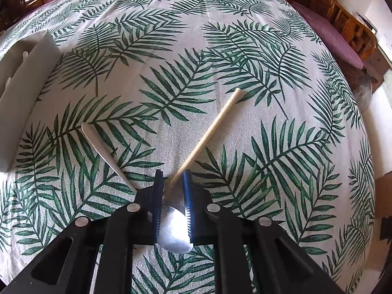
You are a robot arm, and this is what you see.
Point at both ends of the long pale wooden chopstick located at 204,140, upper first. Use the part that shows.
240,88 and 166,189
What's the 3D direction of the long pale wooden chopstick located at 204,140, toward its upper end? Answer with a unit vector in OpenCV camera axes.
[0.57, -0.75, 0.33]
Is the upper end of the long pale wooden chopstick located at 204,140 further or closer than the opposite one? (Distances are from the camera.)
further
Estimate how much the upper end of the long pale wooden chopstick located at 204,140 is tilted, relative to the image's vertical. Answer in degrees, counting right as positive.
36
